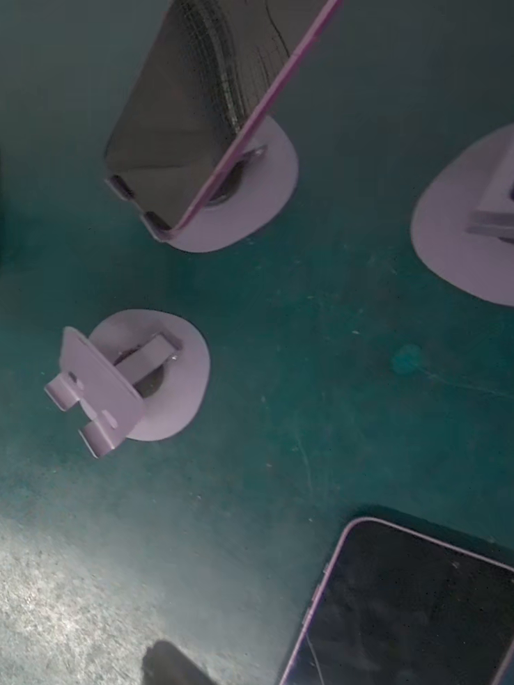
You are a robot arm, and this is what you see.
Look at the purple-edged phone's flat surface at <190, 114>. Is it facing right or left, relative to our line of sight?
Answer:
Left.
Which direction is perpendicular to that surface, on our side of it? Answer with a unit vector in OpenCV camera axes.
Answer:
(-0.52, 0.27, -0.81)
